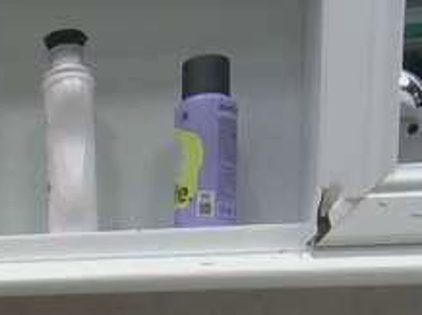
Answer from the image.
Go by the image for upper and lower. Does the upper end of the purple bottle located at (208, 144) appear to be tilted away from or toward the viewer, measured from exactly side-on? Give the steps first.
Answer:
Ends: upper (207, 55); lower (209, 226)
Axis, lower to upper (right, down, forward): [-0.04, -0.95, 0.31]
Result: away
